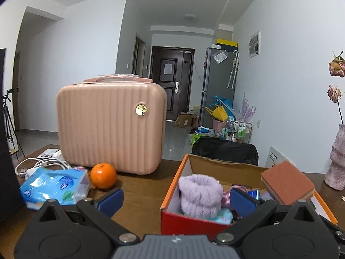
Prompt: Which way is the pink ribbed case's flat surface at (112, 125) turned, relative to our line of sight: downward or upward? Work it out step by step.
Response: Normal (right, down, forward): (-0.04, 0.24, -0.97)
Result: down

